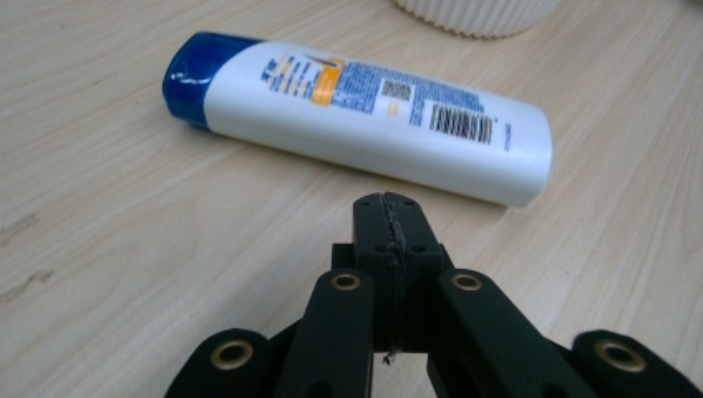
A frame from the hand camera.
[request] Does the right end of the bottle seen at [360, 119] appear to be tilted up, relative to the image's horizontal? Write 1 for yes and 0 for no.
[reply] 0
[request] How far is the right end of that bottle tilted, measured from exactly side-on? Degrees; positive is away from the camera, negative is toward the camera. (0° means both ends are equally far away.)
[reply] -2
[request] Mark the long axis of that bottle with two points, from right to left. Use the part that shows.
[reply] [550, 169] and [165, 68]
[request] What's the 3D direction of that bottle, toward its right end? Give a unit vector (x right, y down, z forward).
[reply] x=0.97, y=0.25, z=0.00
